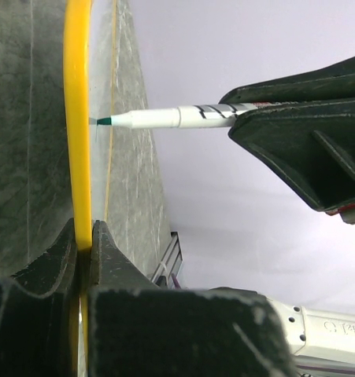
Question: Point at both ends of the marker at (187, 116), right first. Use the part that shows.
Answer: (292, 105) and (97, 125)

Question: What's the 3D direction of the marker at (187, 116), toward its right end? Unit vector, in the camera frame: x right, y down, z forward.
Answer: (0.96, -0.11, 0.26)

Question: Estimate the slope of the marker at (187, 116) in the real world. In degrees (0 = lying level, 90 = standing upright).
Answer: 64 deg.

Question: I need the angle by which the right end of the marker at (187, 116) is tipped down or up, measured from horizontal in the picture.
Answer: 6 deg up.

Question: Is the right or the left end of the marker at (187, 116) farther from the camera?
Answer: The right end.

